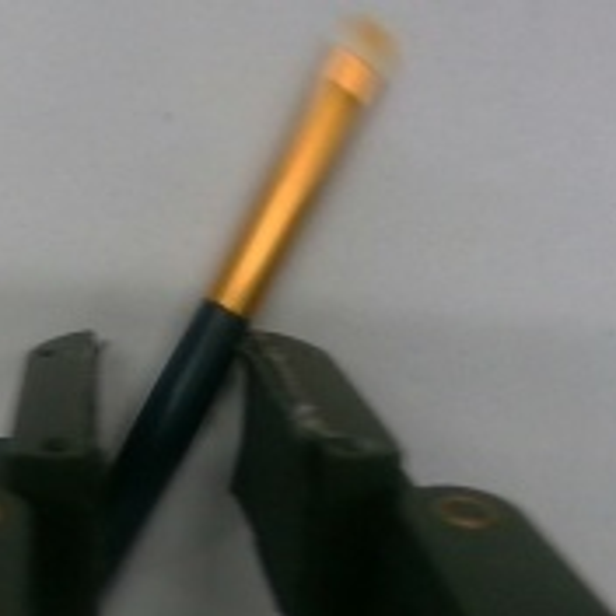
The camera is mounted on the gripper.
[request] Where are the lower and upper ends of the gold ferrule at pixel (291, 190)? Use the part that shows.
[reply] (228, 309) and (362, 57)
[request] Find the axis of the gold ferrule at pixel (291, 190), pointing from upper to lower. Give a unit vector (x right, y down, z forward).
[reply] (-0.46, 0.88, -0.14)
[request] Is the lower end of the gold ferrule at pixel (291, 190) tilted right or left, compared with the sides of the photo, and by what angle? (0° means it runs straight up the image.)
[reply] 28° left
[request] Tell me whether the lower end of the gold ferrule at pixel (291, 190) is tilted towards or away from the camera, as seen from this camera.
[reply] towards
